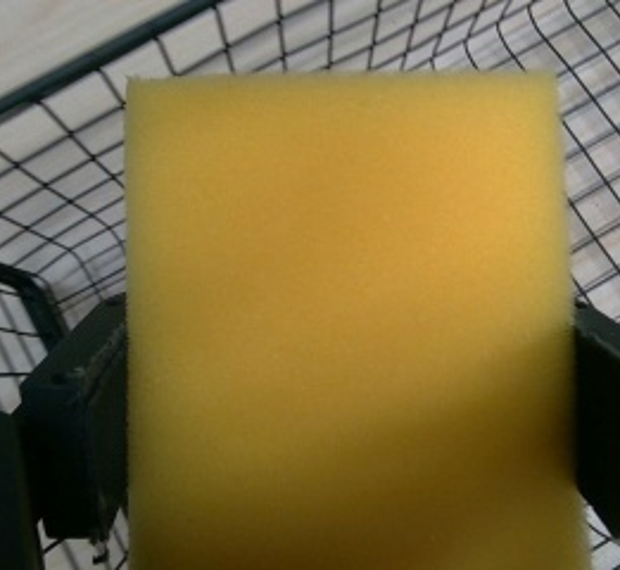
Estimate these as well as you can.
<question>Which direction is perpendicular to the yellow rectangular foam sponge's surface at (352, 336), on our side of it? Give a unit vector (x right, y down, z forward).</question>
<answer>(0.07, -0.02, -1.00)</answer>
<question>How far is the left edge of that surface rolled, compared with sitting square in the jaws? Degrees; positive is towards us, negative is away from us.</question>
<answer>2</answer>
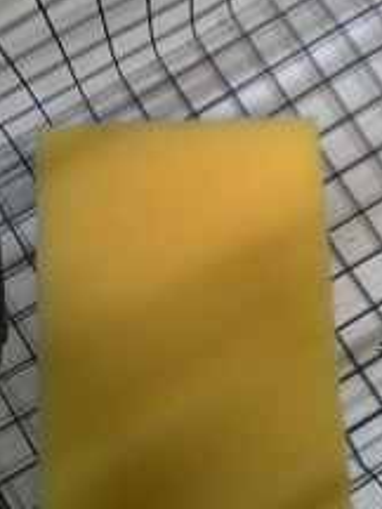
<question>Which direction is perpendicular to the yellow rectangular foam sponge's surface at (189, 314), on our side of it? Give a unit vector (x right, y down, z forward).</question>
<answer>(0.05, -0.08, -1.00)</answer>
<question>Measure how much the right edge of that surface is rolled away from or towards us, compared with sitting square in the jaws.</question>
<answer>1 degree towards us</answer>
